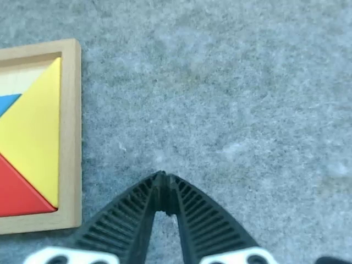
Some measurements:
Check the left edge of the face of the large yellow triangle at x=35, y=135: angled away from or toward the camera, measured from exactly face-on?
away from the camera

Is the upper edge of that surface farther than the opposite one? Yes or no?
yes

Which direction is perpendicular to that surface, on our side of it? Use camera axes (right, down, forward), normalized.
(-0.09, -0.24, -0.97)

